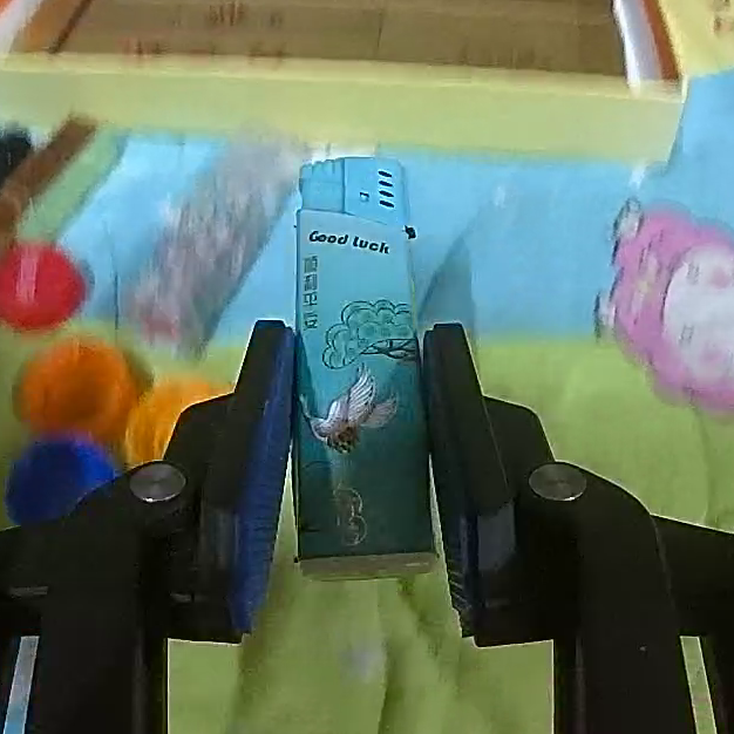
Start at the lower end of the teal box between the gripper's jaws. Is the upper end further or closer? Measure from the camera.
Further.

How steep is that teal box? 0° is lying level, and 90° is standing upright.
9 degrees.

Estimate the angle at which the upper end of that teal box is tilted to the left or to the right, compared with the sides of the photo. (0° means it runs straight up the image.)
3 degrees to the left.

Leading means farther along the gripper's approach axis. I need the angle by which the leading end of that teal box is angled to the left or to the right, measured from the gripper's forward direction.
4 degrees to the left.

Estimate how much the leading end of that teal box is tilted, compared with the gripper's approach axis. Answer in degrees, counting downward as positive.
-35

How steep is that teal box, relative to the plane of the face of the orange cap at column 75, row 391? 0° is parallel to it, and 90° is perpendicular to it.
1 degree.

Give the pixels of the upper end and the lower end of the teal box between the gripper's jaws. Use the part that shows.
column 348, row 159 and column 372, row 576

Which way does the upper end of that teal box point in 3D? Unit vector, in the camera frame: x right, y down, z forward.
x=-0.06, y=-0.92, z=0.39

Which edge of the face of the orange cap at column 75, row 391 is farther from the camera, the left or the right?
The left edge.

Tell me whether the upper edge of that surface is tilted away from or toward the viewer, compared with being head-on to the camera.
Away from the viewer.

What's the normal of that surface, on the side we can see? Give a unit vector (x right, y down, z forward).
x=-0.09, y=-0.38, z=-0.92

